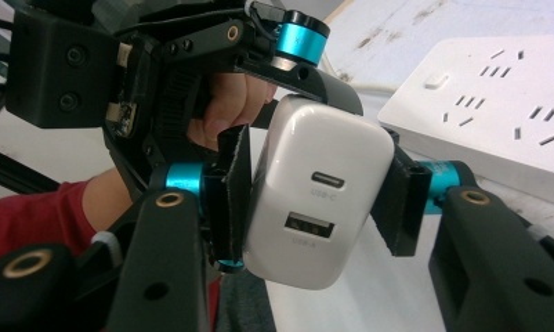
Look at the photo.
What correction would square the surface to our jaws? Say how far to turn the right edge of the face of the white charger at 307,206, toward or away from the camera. 0 degrees
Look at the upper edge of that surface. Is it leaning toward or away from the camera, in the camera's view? Toward the camera
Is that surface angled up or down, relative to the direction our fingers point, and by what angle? Up by 2 degrees
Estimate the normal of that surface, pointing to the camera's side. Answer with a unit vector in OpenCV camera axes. x=-0.01, y=0.28, z=-0.96
